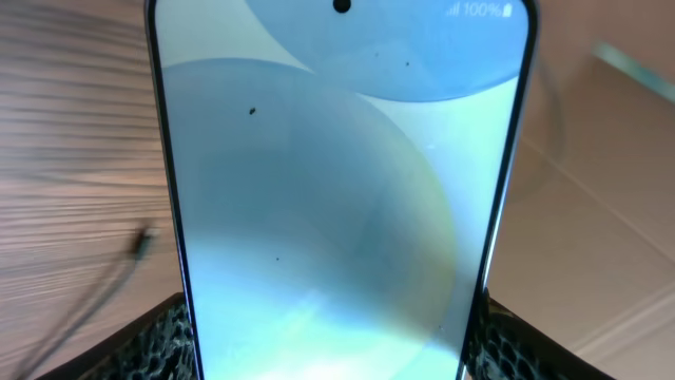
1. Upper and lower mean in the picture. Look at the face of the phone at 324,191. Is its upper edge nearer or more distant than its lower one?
nearer
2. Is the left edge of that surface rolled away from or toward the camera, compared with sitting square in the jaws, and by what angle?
toward by 1°
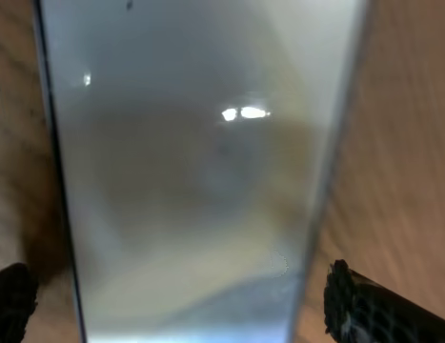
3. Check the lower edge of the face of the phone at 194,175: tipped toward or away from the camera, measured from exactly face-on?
away
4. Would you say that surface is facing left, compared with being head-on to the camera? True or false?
false
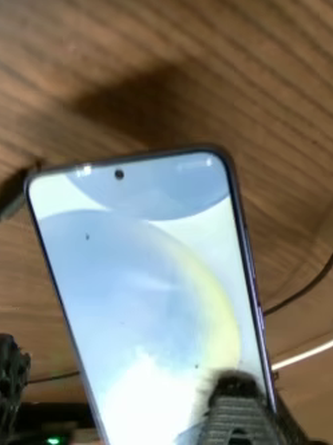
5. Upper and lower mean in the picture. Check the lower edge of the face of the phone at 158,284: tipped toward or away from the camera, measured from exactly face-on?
away
